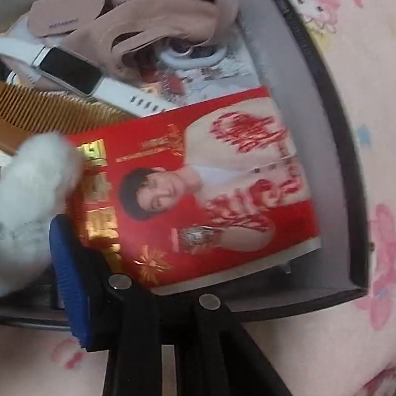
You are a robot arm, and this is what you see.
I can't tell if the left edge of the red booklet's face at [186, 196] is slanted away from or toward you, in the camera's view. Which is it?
Toward
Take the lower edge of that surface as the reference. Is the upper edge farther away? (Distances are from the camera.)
Yep
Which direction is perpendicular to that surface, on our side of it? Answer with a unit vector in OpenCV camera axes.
(0.23, -0.21, -0.95)
